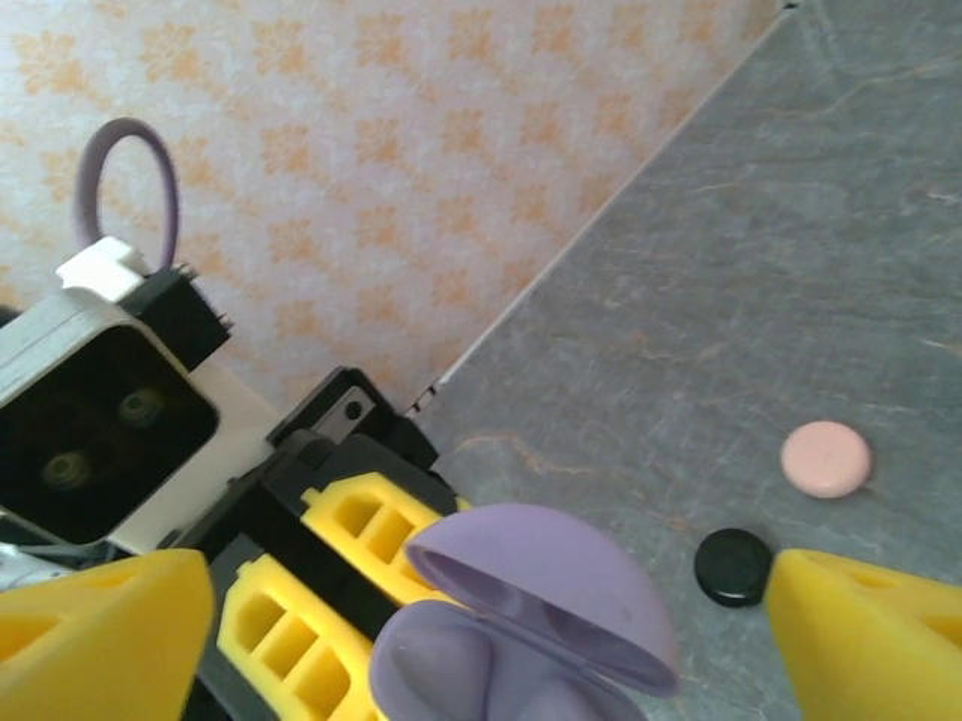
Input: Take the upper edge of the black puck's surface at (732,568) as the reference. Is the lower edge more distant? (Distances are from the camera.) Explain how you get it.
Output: Normal (right, down, forward): (-0.60, -0.50, -0.62)
Result: No.
